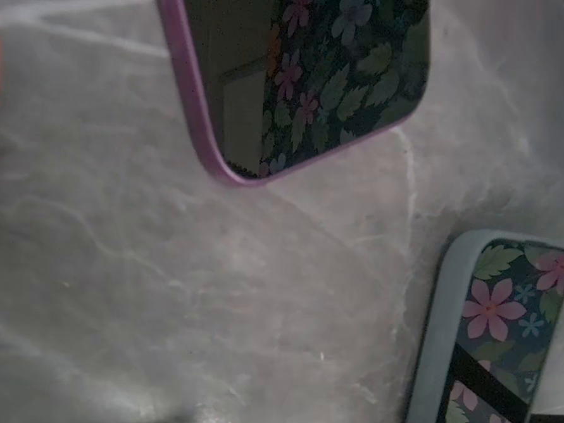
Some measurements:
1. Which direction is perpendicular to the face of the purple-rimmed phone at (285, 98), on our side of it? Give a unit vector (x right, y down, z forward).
[0.60, -0.07, -0.80]
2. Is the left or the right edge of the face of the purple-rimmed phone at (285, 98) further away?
Right
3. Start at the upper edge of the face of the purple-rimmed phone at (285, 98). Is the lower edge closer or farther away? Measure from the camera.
Closer
